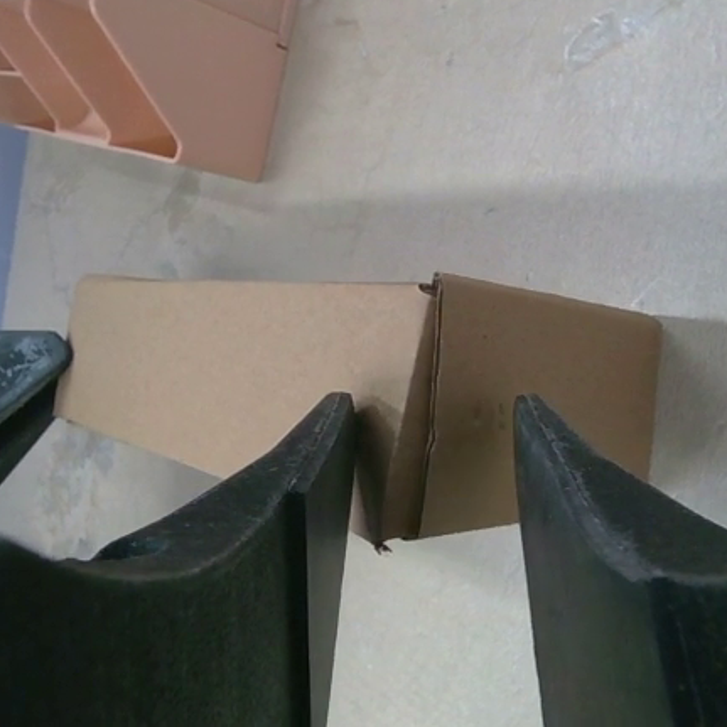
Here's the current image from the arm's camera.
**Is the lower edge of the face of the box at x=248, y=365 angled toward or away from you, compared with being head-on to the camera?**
Toward me.

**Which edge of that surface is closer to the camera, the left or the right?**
The right edge.

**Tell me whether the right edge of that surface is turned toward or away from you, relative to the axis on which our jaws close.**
Toward me.

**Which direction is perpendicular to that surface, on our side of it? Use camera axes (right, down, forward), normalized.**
x=-0.76, y=-0.13, z=-0.64

